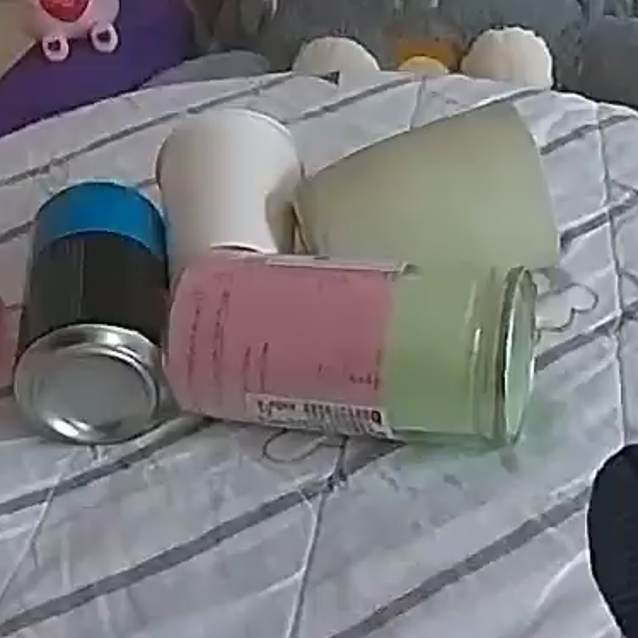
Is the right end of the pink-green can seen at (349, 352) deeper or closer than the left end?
closer
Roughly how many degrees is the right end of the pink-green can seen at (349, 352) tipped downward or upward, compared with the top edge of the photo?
6 degrees down
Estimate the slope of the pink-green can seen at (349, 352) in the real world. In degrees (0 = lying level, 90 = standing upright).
1 degree
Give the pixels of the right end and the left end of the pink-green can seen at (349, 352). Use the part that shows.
(532, 371) and (167, 331)
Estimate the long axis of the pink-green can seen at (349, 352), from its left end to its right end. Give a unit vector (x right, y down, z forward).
x=0.95, y=0.10, z=-0.31
